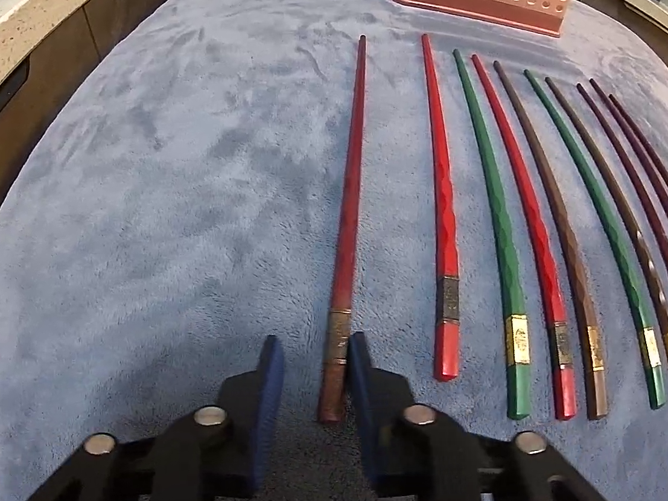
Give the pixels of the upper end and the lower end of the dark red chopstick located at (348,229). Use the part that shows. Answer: (362,35) and (326,423)
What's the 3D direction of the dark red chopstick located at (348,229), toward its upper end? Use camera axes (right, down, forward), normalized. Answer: [0.10, -0.86, 0.50]
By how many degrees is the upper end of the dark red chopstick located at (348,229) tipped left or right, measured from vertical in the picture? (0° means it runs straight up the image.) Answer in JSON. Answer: {"direction": "right", "degrees": 5}
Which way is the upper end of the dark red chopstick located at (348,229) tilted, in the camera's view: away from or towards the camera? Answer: Away
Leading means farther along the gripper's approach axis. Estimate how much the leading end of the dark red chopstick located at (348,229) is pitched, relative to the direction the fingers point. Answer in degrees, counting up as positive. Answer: 44
